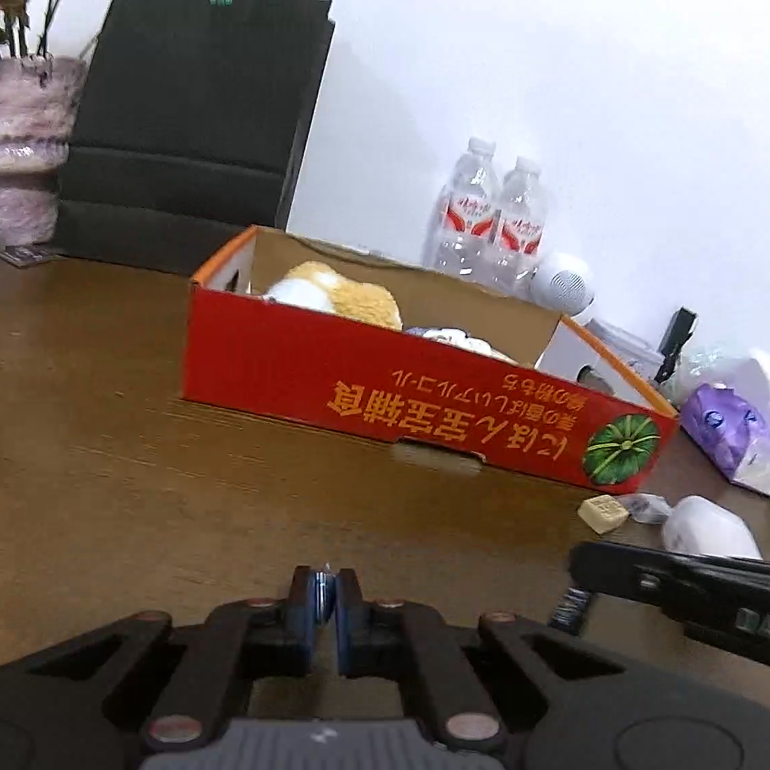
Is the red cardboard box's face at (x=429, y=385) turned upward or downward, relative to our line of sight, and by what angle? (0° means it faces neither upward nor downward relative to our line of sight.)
29 degrees down
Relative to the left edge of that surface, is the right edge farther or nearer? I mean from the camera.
farther
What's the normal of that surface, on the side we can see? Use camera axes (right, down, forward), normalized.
[0.07, 0.48, -0.87]
